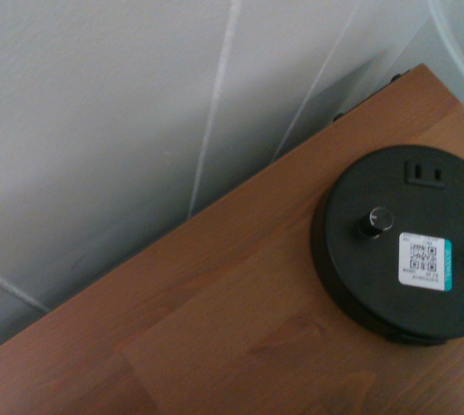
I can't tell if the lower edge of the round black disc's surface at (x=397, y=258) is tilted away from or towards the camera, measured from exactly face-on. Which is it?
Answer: towards the camera
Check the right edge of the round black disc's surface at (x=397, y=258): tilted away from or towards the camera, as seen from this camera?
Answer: away from the camera
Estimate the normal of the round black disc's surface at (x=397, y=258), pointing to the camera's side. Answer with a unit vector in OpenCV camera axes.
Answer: x=0.14, y=-0.32, z=-0.94
